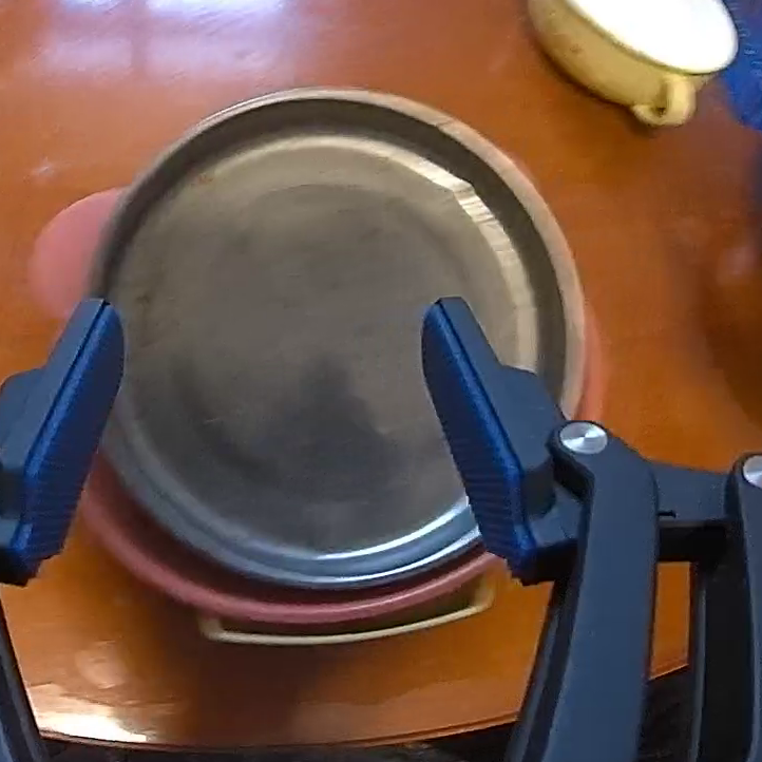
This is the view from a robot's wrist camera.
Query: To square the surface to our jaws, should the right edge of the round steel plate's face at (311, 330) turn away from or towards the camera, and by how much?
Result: Turn it towards the camera by 3 deg
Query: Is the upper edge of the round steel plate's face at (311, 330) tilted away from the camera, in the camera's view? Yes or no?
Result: Yes
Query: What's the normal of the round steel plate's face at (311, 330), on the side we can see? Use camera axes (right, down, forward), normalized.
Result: [0.21, -0.11, -0.97]
